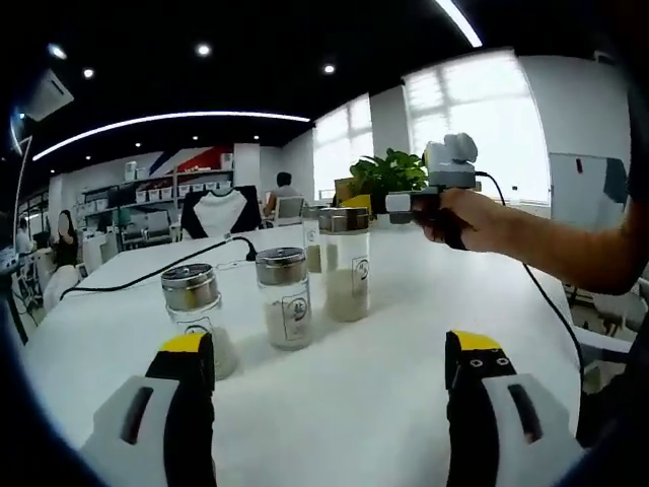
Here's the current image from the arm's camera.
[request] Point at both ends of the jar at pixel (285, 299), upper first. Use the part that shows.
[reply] (282, 247) and (291, 350)
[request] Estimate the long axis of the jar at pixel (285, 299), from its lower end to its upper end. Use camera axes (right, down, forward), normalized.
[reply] x=-0.02, y=-0.99, z=-0.10
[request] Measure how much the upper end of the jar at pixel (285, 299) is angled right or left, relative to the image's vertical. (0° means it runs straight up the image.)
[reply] 5° left
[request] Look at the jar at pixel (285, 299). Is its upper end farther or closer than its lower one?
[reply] closer
